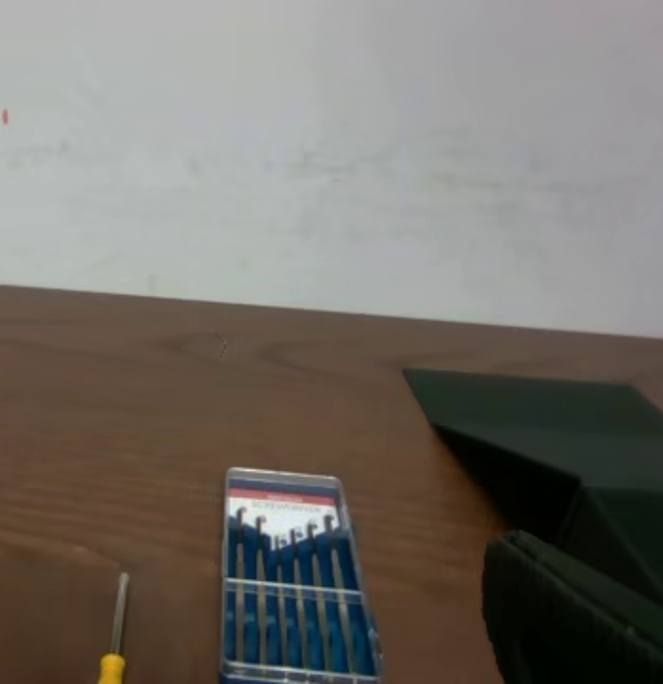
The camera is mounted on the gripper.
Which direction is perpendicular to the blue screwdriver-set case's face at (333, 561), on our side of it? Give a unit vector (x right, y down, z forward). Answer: [0.15, -0.92, -0.36]
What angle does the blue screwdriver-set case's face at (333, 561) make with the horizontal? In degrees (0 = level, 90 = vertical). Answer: 5°
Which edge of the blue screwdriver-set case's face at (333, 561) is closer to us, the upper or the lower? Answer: the lower edge
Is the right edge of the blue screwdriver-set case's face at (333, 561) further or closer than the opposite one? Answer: further
